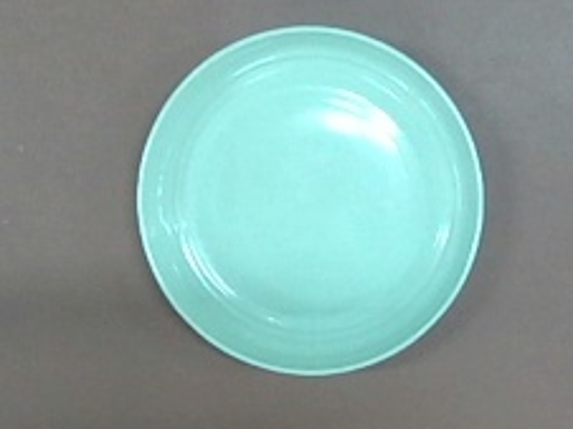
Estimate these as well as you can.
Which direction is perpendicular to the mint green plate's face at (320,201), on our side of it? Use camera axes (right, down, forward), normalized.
(-0.12, 0.06, -0.99)
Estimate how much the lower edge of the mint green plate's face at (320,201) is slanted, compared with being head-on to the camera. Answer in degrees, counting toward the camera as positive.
-3
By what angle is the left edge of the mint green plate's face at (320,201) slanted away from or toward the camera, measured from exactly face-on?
away by 5°
